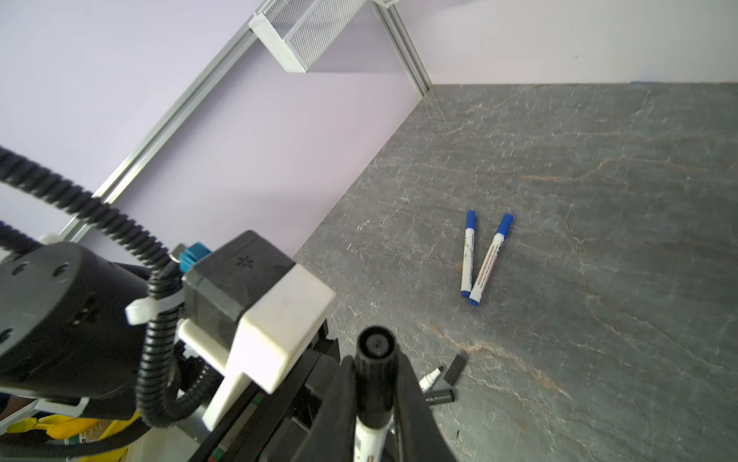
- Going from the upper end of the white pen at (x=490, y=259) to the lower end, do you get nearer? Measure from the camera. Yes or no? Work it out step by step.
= Ends: lower (x=471, y=304); upper (x=509, y=213)
Axis, upper to lower (right, down, forward): x=-0.51, y=0.83, z=-0.23
Result: yes
